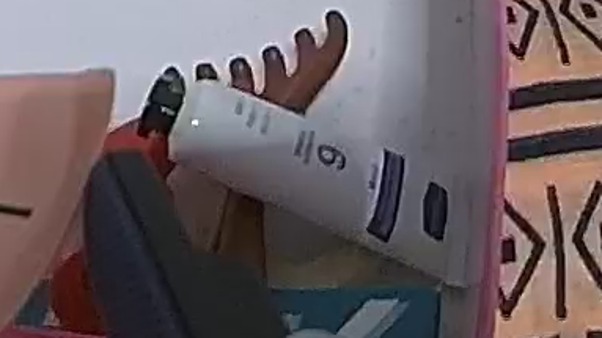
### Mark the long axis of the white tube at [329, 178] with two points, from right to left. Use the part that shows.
[481, 247] and [176, 107]

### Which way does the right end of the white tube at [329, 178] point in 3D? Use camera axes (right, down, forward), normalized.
x=0.87, y=0.41, z=0.26

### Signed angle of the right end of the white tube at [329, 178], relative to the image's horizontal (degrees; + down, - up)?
25

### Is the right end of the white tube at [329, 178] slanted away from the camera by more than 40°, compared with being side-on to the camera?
no

